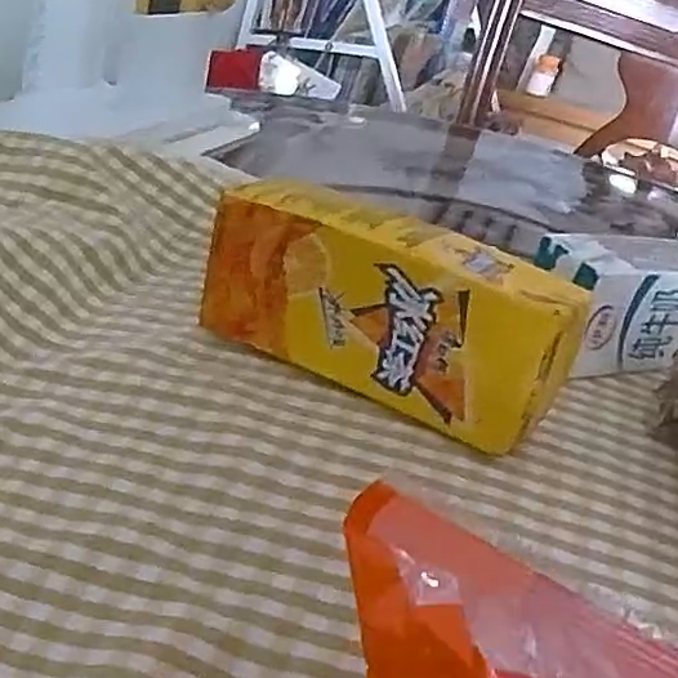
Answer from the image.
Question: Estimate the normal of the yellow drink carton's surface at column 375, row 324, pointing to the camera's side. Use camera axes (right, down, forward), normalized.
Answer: [-0.53, 0.26, -0.80]

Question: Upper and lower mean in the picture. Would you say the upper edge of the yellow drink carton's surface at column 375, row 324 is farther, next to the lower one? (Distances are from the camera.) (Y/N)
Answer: N

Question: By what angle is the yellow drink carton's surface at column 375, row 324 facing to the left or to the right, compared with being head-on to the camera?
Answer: left by 31°

